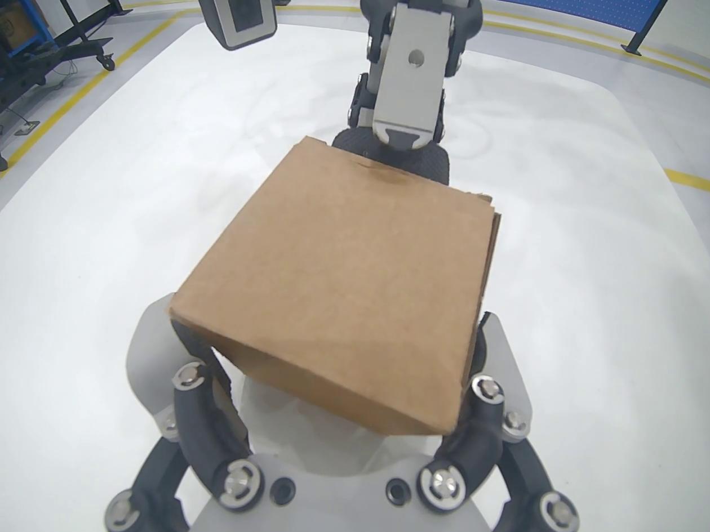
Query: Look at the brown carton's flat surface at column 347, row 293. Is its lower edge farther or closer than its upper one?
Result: closer
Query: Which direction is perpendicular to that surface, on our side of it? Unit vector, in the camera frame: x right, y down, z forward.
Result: (0.09, -0.55, -0.83)
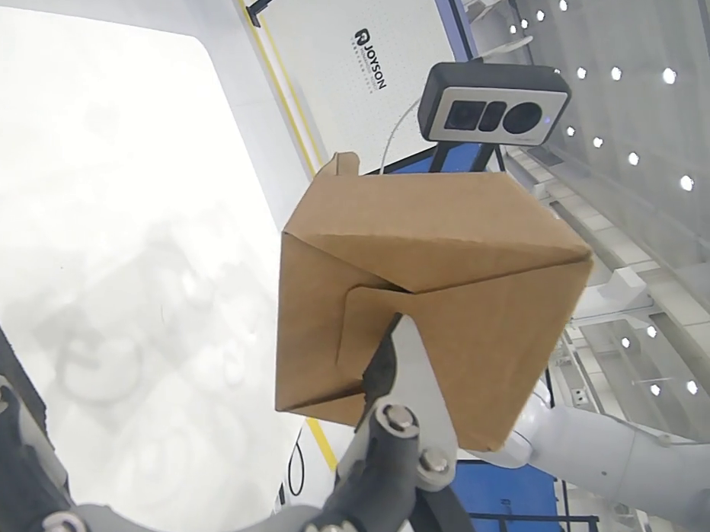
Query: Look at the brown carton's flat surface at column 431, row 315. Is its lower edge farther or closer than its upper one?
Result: farther
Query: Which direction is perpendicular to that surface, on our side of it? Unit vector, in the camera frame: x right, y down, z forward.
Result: (-0.05, 0.42, -0.91)
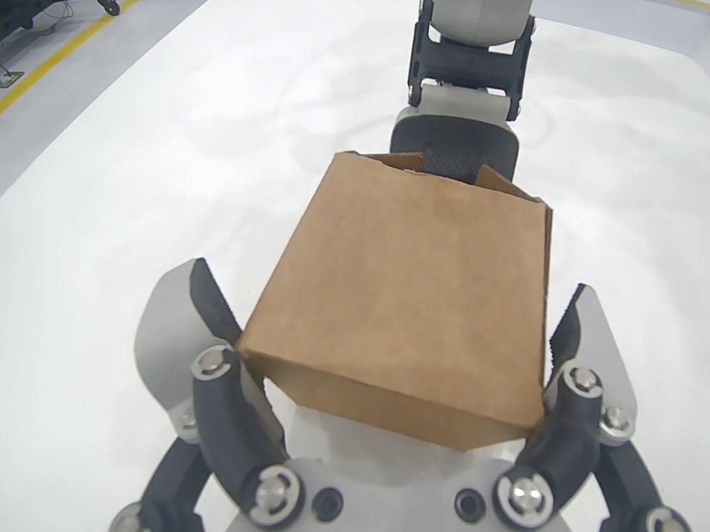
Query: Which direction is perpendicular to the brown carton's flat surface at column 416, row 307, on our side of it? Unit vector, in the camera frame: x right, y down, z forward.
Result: (-0.01, -0.53, -0.85)
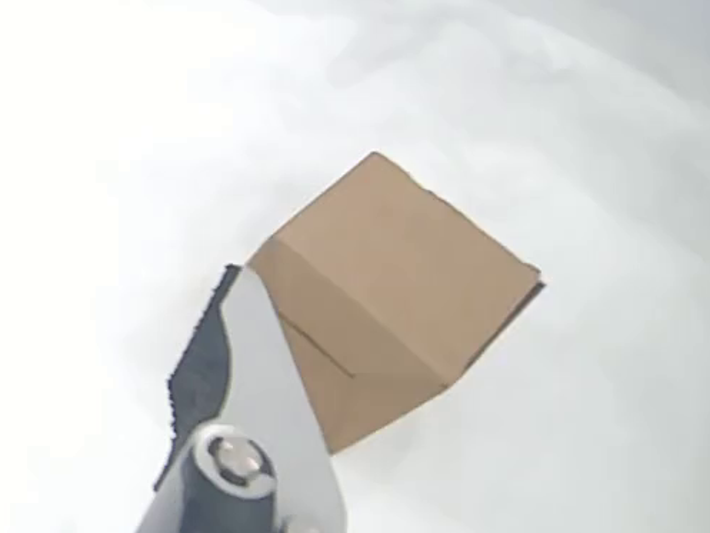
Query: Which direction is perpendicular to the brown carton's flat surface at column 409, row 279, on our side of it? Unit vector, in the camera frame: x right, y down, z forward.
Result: (0.49, -0.55, -0.68)
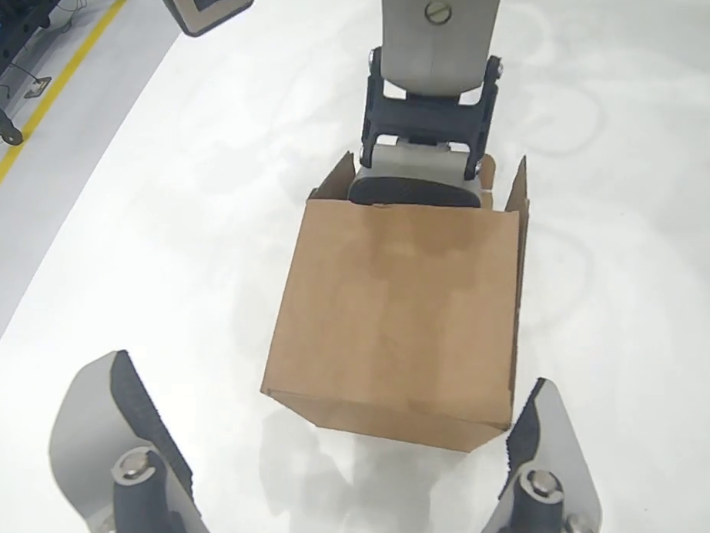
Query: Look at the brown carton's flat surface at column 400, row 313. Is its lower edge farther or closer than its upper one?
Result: closer
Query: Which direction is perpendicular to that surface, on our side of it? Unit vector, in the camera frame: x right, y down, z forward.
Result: (-0.13, -0.49, -0.86)
